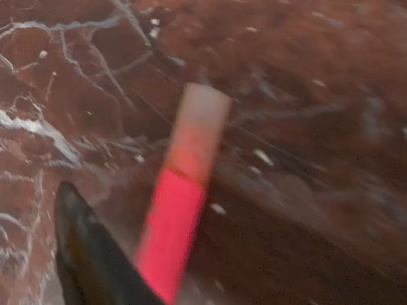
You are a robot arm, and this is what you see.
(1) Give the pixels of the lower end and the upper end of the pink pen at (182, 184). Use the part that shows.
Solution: (151, 293) and (209, 87)
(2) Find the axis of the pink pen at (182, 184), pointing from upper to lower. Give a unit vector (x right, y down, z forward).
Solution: x=-0.33, y=0.94, z=-0.05
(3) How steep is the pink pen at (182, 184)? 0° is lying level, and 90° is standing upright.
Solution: 1°
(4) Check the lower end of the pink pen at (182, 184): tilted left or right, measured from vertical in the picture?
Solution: left
